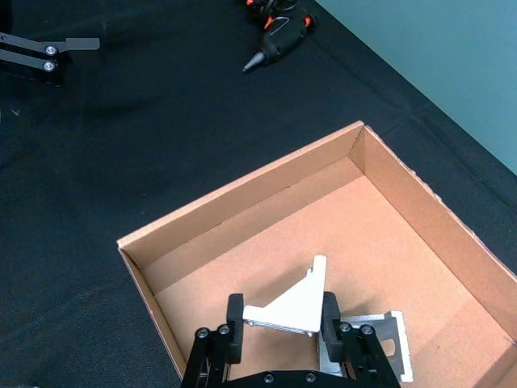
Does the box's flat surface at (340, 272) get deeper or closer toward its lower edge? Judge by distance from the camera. closer
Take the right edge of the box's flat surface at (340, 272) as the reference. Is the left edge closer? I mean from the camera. yes
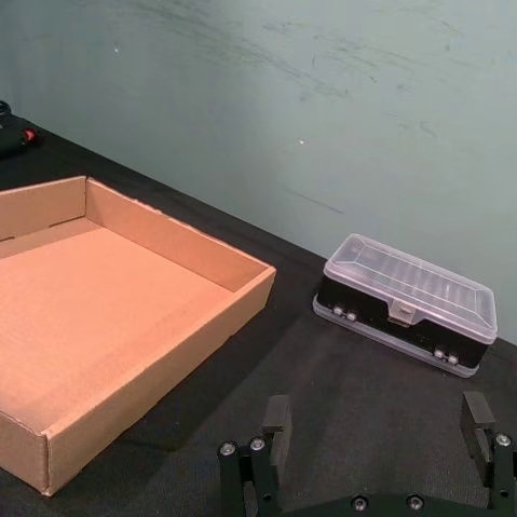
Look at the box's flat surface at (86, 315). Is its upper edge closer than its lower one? no
